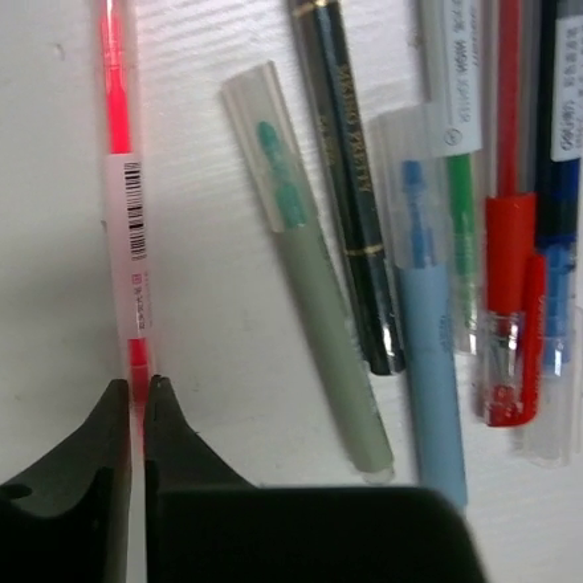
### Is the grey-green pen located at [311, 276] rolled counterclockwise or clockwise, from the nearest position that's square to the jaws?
Counterclockwise.

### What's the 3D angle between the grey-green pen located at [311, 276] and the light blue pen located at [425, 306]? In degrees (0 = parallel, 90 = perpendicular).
8°.

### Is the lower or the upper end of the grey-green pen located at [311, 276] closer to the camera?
Upper.

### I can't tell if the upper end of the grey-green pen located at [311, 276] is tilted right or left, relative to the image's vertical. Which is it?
Left.

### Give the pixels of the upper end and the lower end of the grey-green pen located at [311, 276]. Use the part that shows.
[246, 71] and [375, 483]

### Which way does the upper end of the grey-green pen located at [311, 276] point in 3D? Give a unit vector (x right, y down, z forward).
(-0.30, -0.91, -0.28)

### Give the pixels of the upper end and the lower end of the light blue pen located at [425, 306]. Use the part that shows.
[406, 108] and [443, 507]

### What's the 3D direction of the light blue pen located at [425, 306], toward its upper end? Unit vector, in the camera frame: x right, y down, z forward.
(-0.17, -0.94, -0.29)

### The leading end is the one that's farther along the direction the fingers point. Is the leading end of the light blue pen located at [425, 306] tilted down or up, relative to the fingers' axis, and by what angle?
Up by 58°.

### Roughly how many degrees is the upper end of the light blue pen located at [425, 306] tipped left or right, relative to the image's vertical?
Left by 5°.

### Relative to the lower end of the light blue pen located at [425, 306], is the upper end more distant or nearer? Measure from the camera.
Nearer.

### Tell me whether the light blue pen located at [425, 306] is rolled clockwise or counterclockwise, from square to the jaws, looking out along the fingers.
Counterclockwise.

